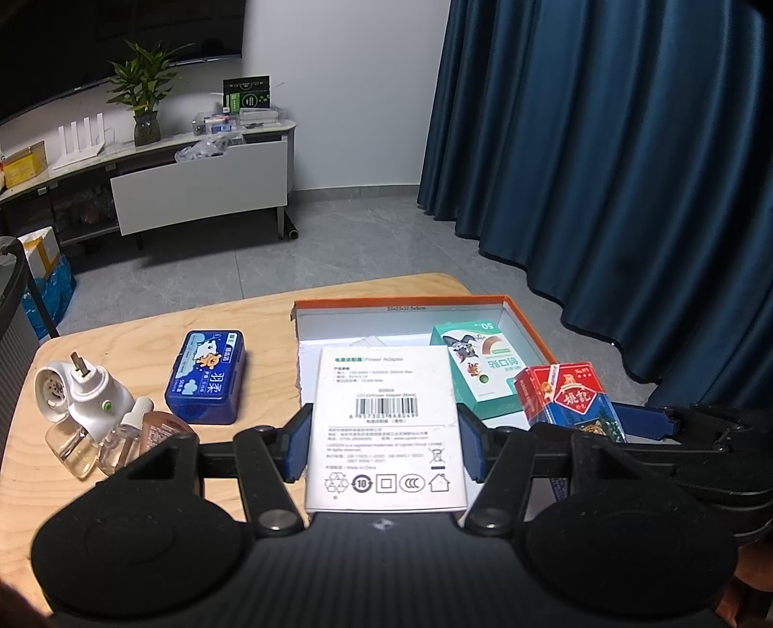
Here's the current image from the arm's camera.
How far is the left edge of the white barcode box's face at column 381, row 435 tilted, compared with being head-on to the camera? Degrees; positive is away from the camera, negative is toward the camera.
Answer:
2
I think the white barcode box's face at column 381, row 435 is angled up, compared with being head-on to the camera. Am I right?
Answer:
yes
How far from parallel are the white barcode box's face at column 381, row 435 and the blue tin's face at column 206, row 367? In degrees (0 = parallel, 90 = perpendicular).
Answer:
10°
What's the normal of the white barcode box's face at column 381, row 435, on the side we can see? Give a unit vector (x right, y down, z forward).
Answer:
[-0.02, -0.72, -0.69]
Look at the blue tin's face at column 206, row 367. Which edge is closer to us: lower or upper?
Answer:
lower
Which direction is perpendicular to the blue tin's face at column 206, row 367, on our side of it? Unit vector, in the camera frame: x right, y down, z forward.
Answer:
[0.11, -0.80, -0.59]
